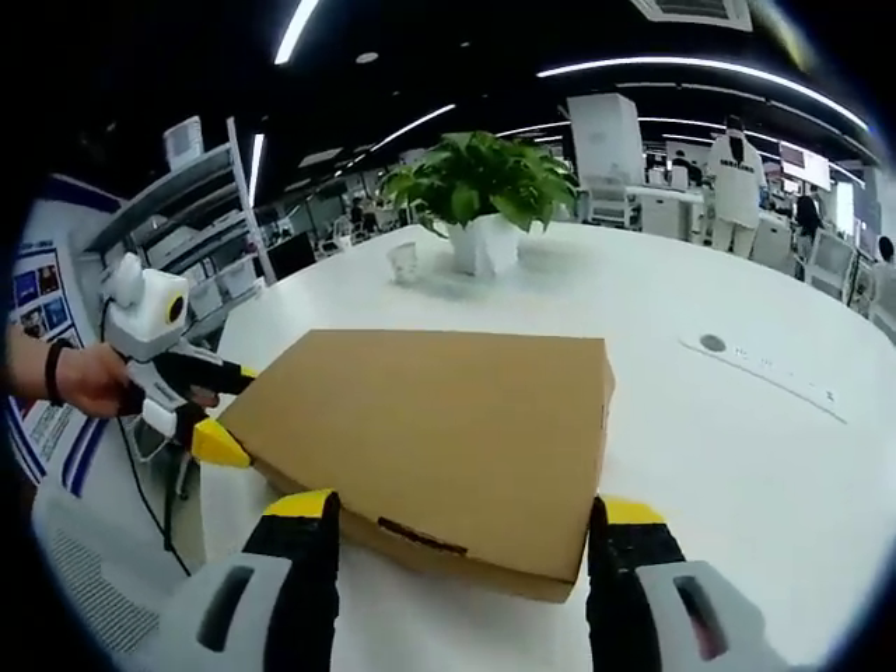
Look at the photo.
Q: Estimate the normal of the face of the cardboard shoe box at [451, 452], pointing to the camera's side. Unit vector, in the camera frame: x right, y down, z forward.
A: [-0.21, -0.86, -0.46]
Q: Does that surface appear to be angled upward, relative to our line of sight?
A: Yes
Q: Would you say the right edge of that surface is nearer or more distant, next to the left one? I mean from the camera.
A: Nearer
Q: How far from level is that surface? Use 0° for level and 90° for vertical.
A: 1°
